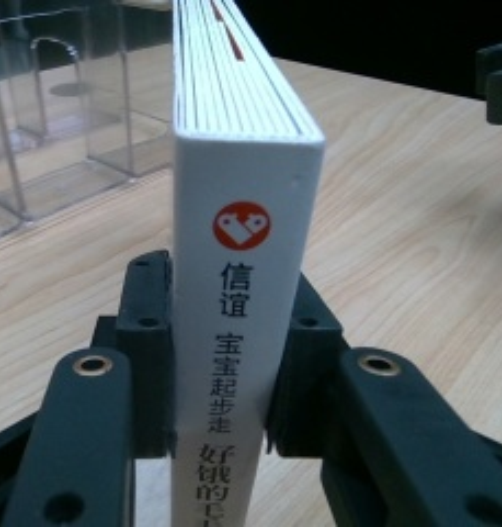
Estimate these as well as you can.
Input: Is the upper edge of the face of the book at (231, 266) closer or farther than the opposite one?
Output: closer
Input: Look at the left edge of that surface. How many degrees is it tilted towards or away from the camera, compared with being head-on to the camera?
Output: 6° towards
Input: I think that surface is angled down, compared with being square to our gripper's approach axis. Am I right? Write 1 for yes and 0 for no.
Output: 1
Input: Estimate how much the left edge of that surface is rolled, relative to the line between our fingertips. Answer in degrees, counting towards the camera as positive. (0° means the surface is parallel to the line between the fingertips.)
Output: -2
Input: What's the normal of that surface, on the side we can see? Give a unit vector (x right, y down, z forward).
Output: x=0.12, y=0.57, z=-0.82
